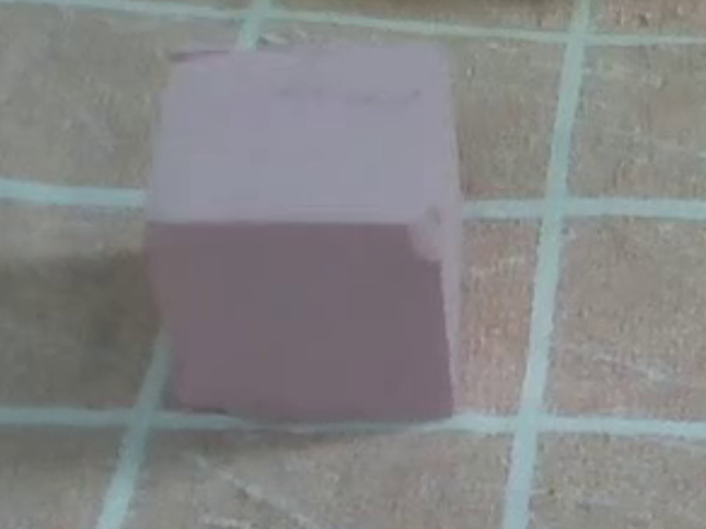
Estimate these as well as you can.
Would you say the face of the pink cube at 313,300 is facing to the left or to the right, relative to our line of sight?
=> left
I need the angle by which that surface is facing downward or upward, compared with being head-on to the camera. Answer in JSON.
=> {"direction": "down", "degrees": 48}
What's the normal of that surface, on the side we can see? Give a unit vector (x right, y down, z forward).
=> (-0.16, 0.72, -0.67)
